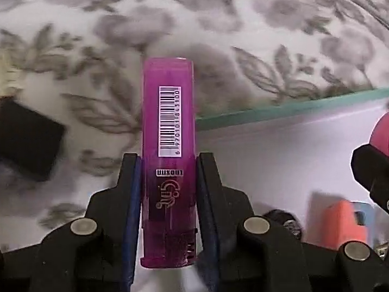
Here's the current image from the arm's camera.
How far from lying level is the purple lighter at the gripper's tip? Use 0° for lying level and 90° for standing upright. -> 20°
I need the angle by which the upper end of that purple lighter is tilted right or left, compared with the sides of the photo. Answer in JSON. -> {"direction": "none", "degrees": 0}
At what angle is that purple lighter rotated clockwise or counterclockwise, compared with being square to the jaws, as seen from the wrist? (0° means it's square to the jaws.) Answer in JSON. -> {"direction": "none", "degrees": 0}
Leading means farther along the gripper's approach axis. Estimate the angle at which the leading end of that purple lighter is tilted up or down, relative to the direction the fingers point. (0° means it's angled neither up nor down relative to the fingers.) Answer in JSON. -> {"direction": "up", "degrees": 62}
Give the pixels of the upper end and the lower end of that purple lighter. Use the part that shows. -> column 168, row 57 and column 168, row 268
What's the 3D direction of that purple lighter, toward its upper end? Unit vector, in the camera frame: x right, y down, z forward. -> (-0.01, -1.00, 0.02)
